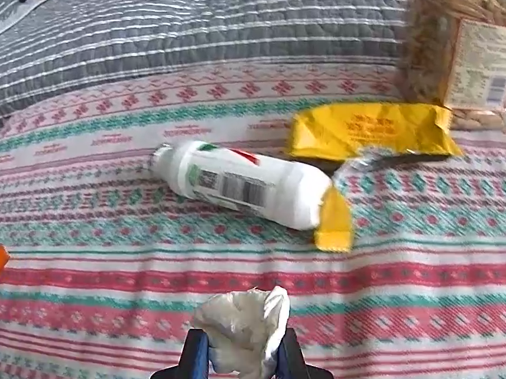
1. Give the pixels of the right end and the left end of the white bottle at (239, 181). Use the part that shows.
(326, 206) and (152, 158)
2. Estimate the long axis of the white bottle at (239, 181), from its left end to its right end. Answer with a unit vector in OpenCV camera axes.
[0.89, 0.26, -0.38]
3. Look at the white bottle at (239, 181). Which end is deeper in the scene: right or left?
Left
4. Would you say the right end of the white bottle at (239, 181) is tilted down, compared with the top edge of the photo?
Yes
